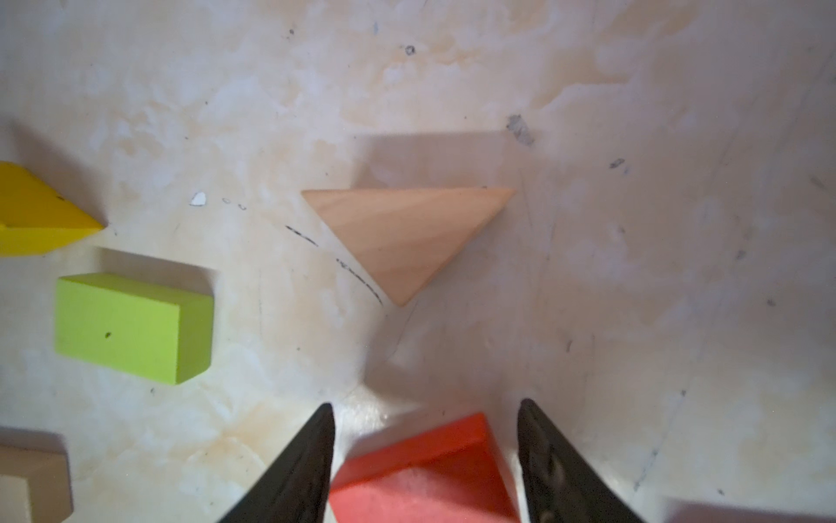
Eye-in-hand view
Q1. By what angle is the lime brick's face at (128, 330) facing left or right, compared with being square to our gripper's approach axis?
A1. 11° left.

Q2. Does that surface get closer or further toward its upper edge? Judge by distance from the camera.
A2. Closer.

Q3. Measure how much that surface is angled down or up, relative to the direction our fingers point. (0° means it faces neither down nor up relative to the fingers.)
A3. 22° up.

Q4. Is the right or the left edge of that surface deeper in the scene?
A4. Left.

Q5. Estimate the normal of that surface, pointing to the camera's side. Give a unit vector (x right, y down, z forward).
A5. [-0.19, 0.09, -0.98]

